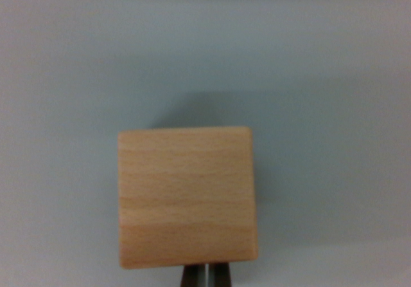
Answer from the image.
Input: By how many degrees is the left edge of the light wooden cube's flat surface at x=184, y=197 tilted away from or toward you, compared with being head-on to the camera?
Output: 3° toward me
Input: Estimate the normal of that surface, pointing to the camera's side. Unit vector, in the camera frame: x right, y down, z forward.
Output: (0.11, 0.00, -0.99)
